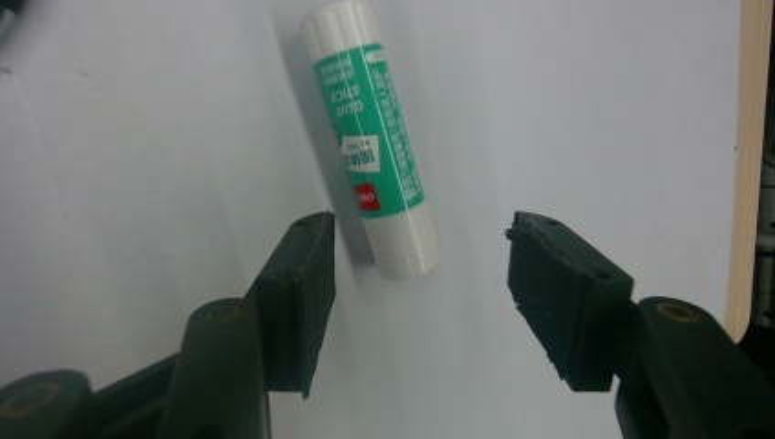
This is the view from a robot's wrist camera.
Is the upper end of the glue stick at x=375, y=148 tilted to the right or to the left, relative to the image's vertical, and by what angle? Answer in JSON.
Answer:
{"direction": "left", "degrees": 15}
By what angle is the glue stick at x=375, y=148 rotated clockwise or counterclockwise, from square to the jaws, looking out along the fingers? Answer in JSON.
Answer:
{"direction": "CCW", "degrees": 16}
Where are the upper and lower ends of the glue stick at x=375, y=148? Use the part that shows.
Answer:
x=335, y=4 and x=410, y=276
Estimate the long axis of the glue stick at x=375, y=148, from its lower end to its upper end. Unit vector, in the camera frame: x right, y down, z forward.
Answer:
x=-0.26, y=-0.93, z=-0.26
